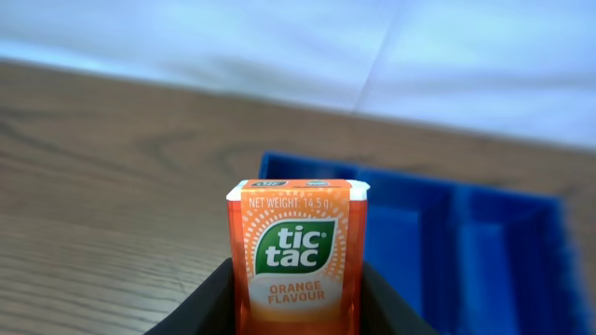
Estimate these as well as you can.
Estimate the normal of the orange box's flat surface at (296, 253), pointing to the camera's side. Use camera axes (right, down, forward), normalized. x=0.00, y=0.19, z=-0.98
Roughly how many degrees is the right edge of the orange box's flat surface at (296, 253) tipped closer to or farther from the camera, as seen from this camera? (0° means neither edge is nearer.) 1 deg closer to the camera
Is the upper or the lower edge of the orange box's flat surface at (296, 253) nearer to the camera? the upper edge
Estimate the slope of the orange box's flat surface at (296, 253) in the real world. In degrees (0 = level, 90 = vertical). 37 deg
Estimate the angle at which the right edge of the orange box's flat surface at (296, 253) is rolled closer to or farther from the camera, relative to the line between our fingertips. 2 deg farther from the camera
